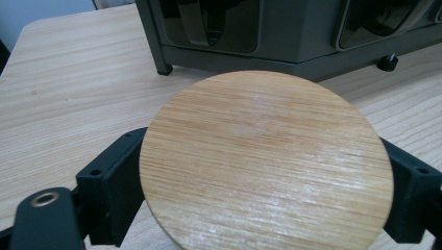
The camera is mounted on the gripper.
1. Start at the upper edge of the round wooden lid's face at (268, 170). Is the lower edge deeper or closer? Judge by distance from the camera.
Closer
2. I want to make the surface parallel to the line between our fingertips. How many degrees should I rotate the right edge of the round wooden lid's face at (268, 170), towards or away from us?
Turn it away from us by 2 deg
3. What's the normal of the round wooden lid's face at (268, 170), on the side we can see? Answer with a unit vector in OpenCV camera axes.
x=-0.04, y=-0.60, z=-0.80
